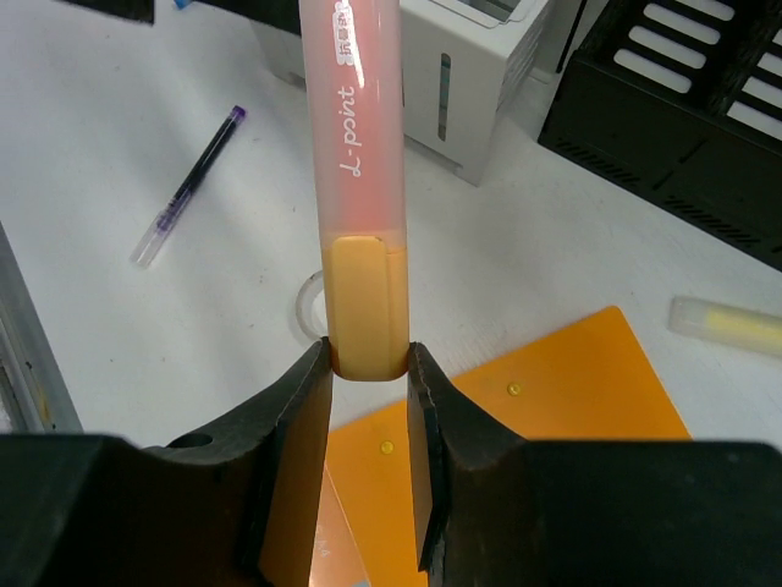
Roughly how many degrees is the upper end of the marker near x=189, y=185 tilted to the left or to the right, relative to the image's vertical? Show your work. Ends: upper x=241, y=107; lower x=137, y=264
Result: 33 degrees to the right
